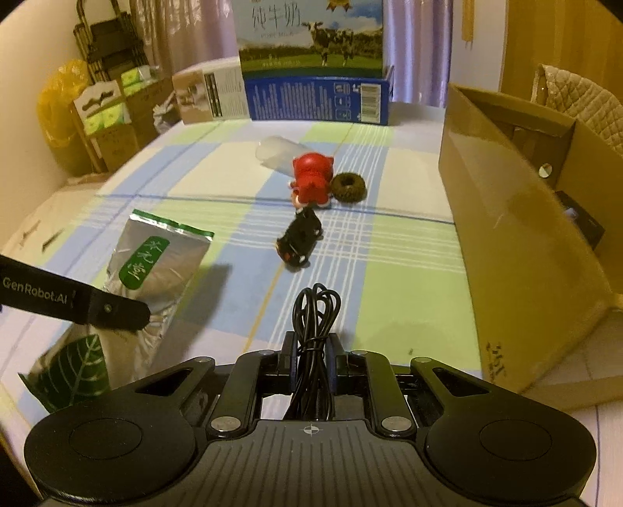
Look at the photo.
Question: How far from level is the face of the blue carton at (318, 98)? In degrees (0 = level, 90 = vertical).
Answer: 88°

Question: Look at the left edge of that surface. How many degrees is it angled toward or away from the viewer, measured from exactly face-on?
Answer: away by 15°

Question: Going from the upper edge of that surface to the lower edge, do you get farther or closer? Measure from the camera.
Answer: farther

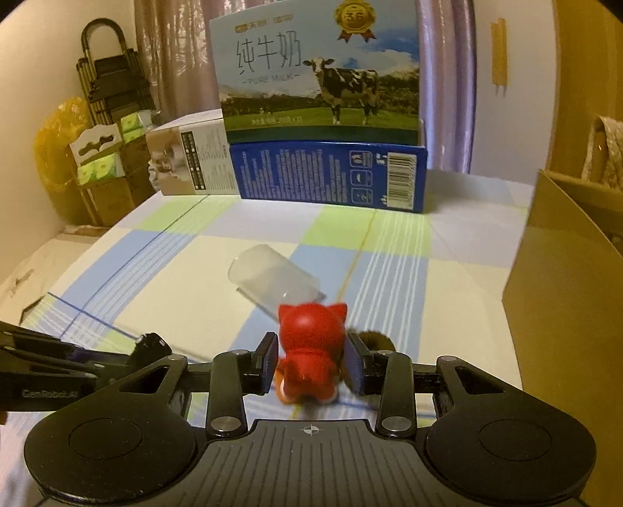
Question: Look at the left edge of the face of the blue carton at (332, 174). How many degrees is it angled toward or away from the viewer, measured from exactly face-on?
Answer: away by 16°

